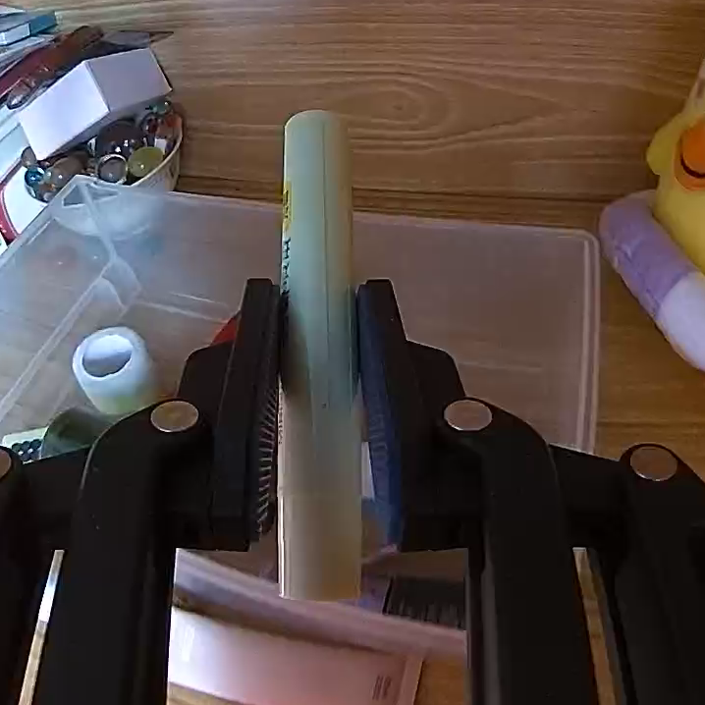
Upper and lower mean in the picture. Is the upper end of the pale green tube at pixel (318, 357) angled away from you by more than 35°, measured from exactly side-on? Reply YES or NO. NO
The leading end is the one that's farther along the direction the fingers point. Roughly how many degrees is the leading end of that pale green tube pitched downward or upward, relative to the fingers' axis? Up by 41°.
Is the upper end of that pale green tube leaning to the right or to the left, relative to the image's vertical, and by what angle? 0°.
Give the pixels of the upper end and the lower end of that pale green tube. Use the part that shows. (316, 111) and (319, 599)
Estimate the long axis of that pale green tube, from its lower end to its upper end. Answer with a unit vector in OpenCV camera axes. x=-0.03, y=-0.97, z=0.26
